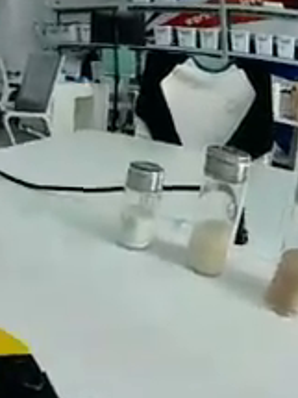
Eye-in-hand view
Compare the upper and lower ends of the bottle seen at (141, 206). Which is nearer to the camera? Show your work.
Ends: lower (133, 249); upper (146, 162)
Axis, upper to lower (right, down, forward): x=-0.13, y=0.95, z=0.27
Result: Upper

